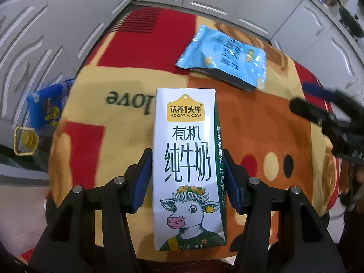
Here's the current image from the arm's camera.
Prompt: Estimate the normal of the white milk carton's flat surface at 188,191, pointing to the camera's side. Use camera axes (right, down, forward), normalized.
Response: x=0.02, y=-0.32, z=-0.95

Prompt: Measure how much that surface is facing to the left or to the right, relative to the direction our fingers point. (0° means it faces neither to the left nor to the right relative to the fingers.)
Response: right by 2°

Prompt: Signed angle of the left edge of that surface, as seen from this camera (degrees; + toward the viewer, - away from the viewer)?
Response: 3

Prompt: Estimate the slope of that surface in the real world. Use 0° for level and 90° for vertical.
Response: 11°

